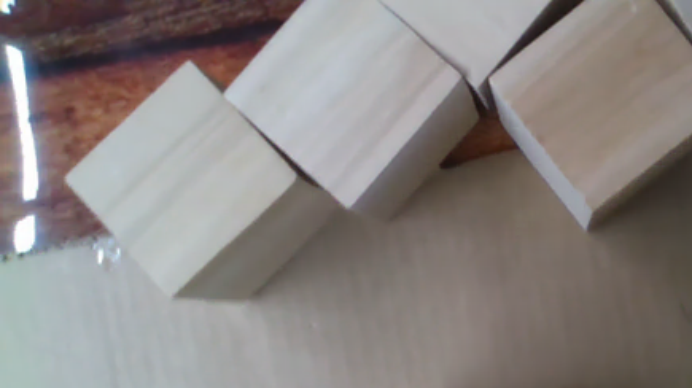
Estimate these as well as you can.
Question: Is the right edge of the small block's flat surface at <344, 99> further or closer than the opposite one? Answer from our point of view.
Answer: closer

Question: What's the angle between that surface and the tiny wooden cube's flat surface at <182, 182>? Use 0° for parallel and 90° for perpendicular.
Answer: 3°

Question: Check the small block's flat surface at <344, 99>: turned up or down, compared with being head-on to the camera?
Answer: up

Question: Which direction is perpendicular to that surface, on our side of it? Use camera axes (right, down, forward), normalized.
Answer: x=-0.25, y=-0.12, z=-0.96

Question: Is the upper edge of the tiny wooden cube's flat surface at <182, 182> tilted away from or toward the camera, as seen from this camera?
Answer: away

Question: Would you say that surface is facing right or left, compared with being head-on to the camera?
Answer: left

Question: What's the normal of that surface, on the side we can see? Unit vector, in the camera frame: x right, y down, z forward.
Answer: x=-0.27, y=-0.17, z=-0.95

